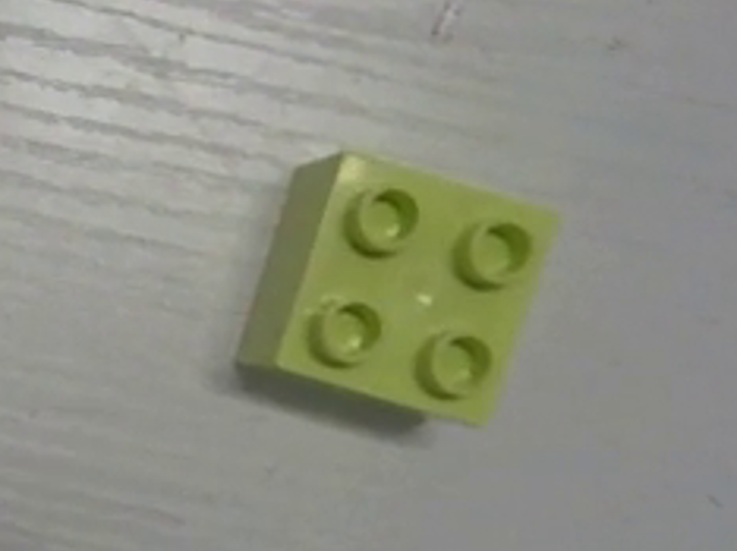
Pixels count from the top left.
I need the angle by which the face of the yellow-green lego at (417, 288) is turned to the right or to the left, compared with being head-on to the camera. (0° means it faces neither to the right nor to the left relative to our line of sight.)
24 deg to the right

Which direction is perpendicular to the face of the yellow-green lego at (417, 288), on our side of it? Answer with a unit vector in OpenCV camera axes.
x=0.37, y=-0.03, z=-0.93

